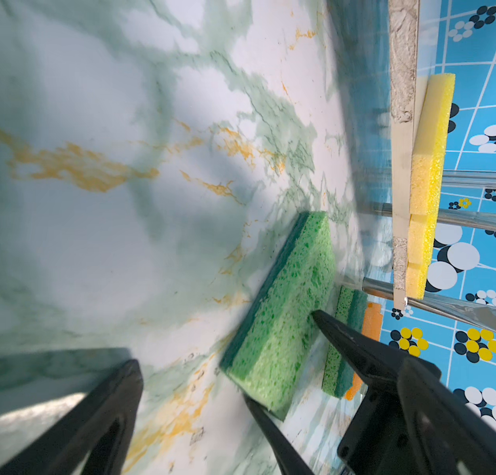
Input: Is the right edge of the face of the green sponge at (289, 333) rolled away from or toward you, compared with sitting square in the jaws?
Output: Away.
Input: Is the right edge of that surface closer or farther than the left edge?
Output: Farther.
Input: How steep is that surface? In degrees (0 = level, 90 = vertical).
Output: 3°.
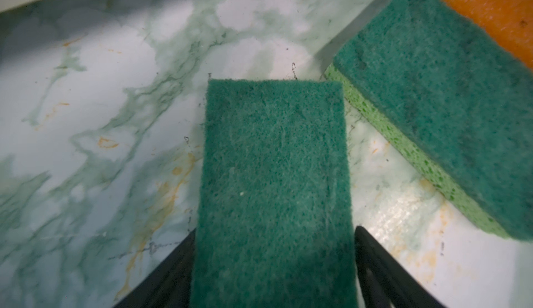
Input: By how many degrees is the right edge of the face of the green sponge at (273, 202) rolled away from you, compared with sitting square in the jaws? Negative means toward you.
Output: 0
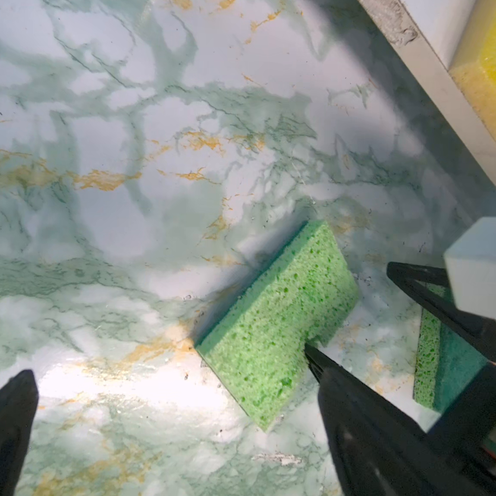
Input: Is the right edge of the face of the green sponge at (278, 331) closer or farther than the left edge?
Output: Farther.
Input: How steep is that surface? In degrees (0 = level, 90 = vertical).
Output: 3°.
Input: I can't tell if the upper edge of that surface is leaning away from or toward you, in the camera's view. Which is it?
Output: Toward.
